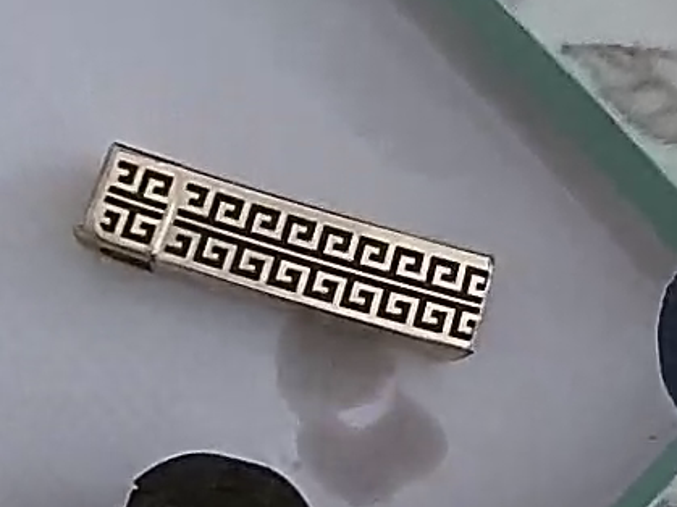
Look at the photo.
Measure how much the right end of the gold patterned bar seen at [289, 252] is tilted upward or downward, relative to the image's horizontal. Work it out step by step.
Ends: right [487, 309]; left [92, 187]
Result: 17° down
